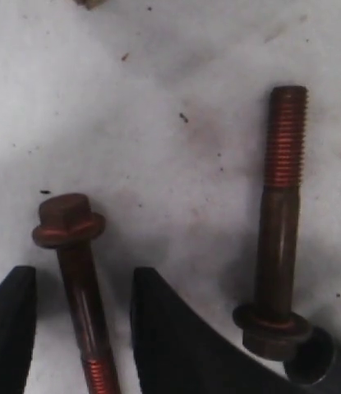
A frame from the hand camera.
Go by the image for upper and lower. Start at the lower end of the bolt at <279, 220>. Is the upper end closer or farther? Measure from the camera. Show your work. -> Ends: upper <290, 86>; lower <268, 359>
Axis, lower to upper (right, down, forward): [0.05, -0.99, -0.16]
Result: closer
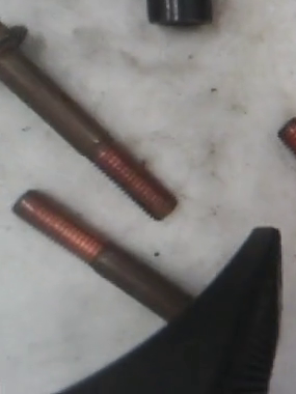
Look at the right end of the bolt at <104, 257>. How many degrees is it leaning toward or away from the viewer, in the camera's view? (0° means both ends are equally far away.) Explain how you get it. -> Ends: right <183, 314>; left <21, 197>
Axis, left to right (right, down, forward): [0.78, 0.63, -0.06]
Result: toward by 3°
